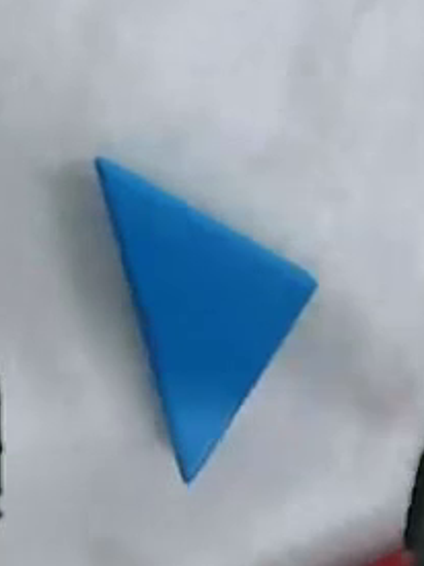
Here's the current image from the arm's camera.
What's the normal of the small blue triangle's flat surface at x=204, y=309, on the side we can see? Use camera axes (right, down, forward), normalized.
x=0.14, y=0.23, z=-0.96
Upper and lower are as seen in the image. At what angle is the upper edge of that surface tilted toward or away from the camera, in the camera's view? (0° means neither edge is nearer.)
toward by 15 degrees
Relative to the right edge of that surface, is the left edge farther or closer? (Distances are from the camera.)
closer
